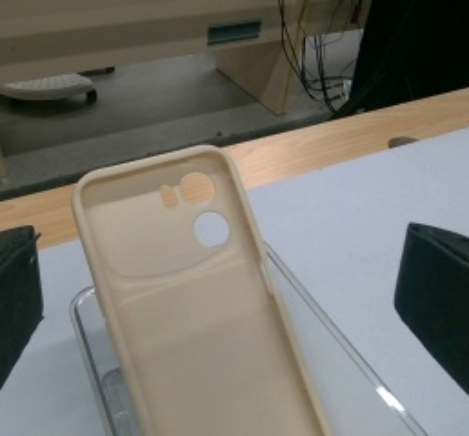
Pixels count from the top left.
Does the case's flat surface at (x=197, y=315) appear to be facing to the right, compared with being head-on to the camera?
yes
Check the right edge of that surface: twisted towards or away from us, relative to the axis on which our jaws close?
away
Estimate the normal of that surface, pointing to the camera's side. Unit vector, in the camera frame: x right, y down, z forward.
(0.33, -0.21, -0.92)
